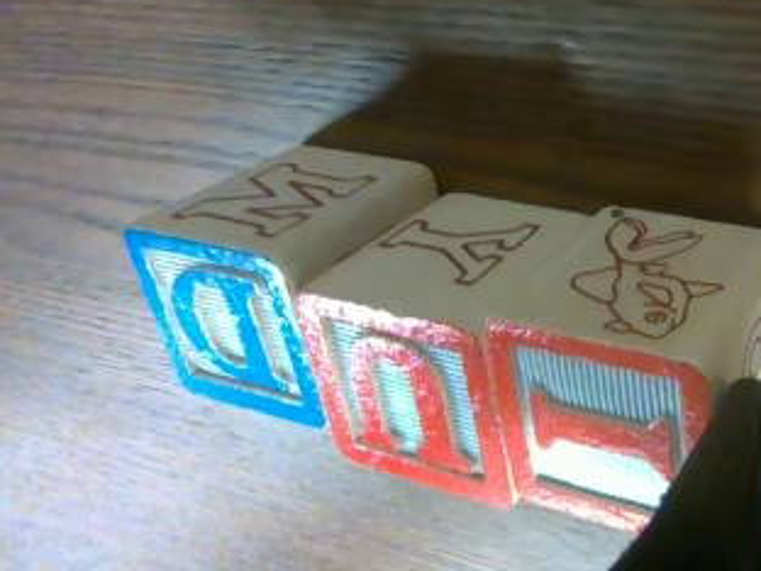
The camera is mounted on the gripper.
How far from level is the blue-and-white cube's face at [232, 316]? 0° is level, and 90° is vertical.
3°

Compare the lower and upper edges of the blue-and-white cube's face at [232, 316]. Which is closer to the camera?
the upper edge

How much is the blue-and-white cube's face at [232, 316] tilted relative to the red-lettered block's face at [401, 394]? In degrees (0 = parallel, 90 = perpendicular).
1°

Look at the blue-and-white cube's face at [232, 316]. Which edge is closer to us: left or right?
the right edge

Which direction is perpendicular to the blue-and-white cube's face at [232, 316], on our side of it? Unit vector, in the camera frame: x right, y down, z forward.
(-0.63, 0.48, -0.61)

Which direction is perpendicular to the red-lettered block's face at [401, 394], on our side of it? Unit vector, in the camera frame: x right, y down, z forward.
(-0.64, 0.49, -0.60)

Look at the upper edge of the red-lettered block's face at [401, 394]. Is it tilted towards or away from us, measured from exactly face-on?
towards

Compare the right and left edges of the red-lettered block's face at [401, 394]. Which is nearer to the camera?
the right edge

